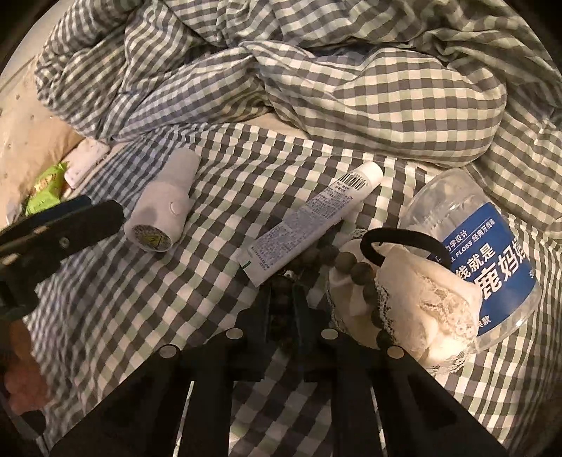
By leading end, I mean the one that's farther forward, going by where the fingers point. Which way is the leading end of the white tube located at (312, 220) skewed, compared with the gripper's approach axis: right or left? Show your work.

Ends: right (378, 166); left (245, 273)
Axis, left to right (right, down, forward): [0.78, -0.61, 0.13]
Fingers: [0.00, -0.22, 0.97]
Result: right

